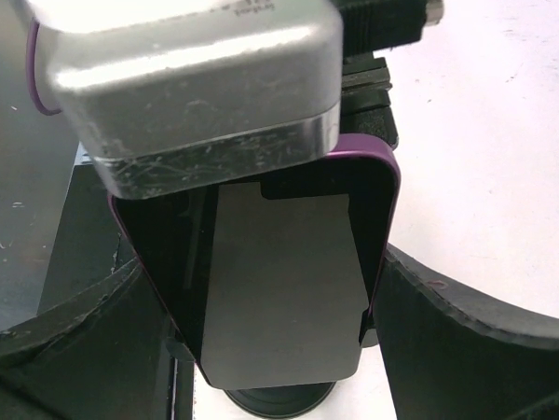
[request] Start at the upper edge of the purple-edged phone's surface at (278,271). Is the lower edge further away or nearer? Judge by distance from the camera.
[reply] further away
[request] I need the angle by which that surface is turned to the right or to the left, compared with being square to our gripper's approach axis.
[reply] right by 6 deg
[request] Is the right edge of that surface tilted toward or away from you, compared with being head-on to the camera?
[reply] away
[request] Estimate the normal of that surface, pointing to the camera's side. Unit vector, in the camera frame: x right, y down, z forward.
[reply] x=0.11, y=0.66, z=-0.74
